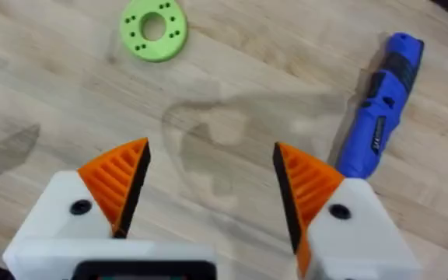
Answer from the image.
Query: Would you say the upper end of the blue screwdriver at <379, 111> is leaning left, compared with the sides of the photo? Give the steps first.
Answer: Ends: upper <414, 34>; lower <348, 177>
Result: No
